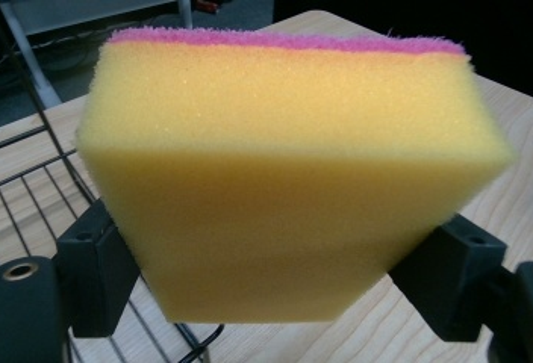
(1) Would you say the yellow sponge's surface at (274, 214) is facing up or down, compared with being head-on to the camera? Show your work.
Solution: Normal (right, down, forward): x=0.06, y=0.81, z=-0.58
Result: Down
